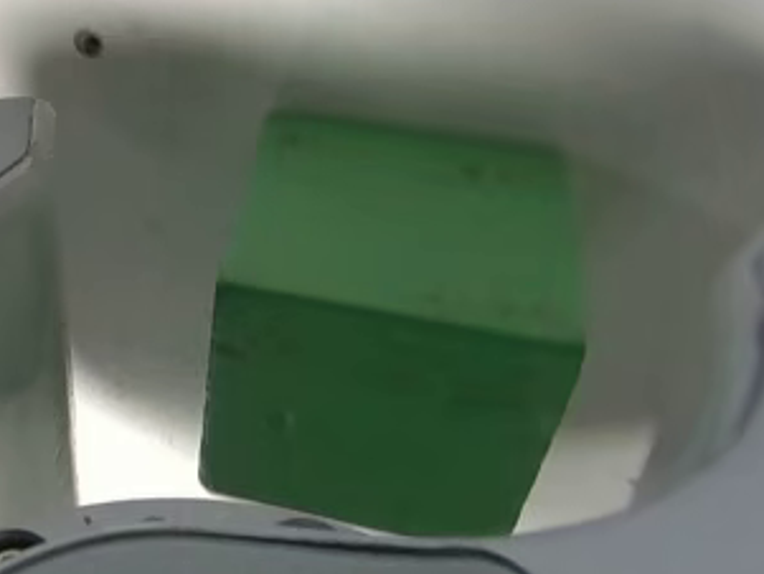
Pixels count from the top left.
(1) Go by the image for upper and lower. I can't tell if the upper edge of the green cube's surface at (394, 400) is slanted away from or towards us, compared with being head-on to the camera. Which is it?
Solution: Towards us.
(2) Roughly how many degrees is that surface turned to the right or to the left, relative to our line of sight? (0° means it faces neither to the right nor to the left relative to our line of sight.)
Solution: To the right by 1 degree.
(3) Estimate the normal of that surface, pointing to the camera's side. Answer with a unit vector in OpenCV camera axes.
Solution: [0.02, 0.58, -0.81]
